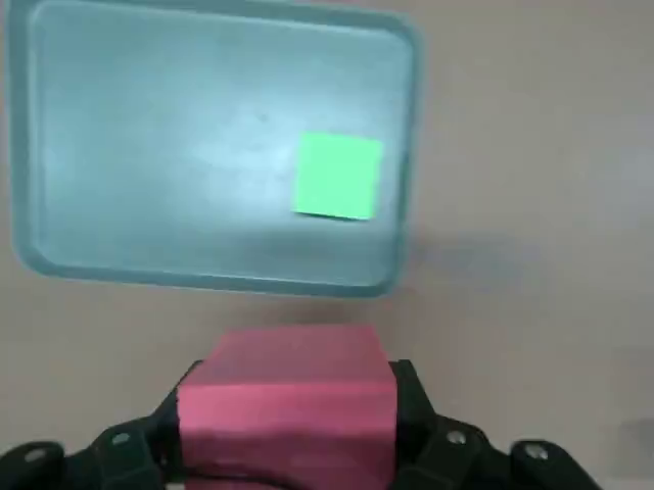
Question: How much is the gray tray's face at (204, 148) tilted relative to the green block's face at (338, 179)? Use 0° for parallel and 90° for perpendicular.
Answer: 1 deg

